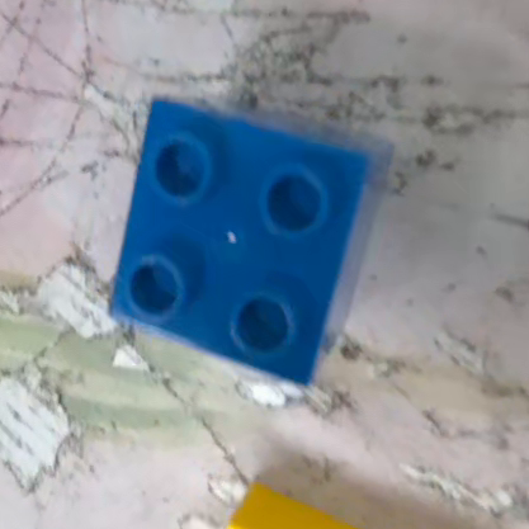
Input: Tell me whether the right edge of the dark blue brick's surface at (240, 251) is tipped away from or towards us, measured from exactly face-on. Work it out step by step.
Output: Normal (right, down, forward): x=-0.15, y=0.16, z=-0.98
Result: towards us
